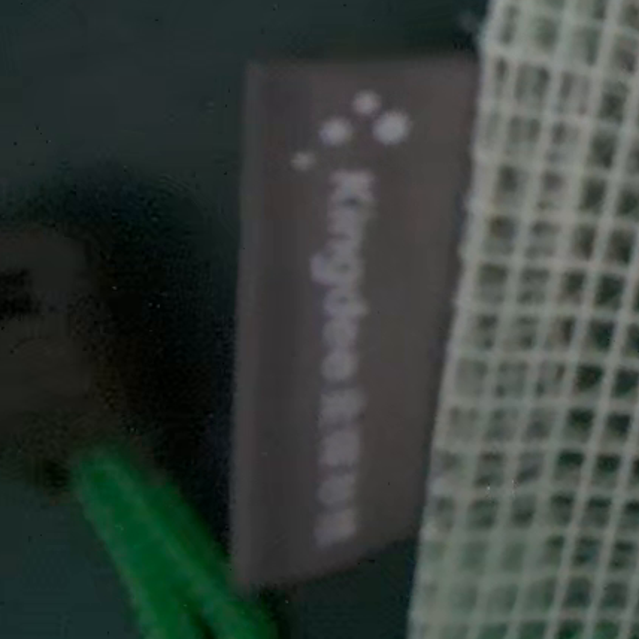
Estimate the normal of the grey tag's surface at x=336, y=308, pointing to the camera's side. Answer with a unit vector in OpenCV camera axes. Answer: (-0.08, 0.38, -0.92)
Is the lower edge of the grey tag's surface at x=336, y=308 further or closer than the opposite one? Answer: further
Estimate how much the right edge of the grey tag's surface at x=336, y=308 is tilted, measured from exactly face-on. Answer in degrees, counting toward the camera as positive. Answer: 5
